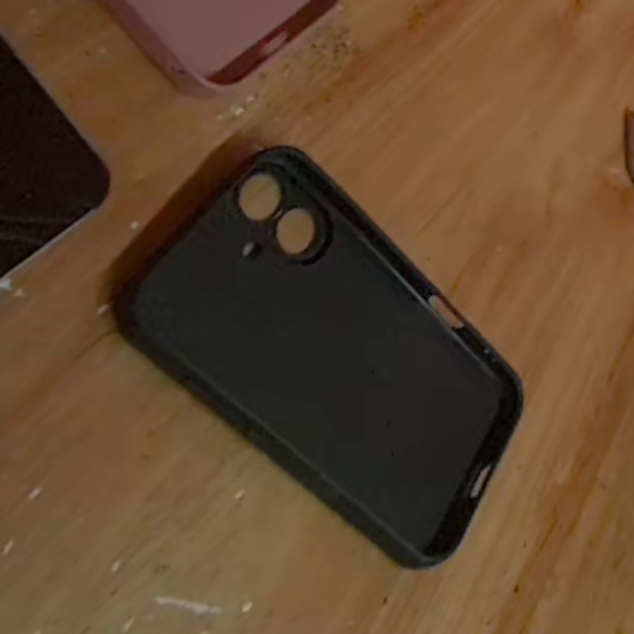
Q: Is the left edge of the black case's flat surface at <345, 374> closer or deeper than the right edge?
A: closer
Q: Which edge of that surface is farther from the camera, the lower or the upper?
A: the upper edge
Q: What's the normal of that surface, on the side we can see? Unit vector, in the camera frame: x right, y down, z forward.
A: (0.62, -0.19, -0.76)
